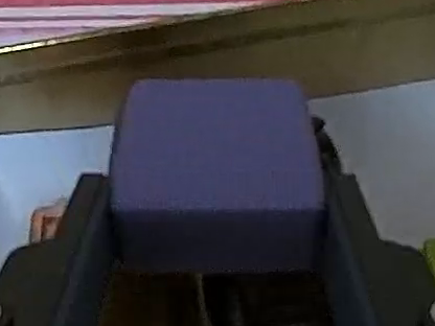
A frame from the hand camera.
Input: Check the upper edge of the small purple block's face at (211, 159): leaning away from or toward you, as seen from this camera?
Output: Away.
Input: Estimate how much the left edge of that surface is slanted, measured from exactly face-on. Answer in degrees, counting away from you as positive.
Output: -3
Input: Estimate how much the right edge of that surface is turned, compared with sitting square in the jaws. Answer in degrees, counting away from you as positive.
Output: 2
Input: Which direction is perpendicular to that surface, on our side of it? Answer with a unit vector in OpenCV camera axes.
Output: (0.05, -0.64, -0.77)
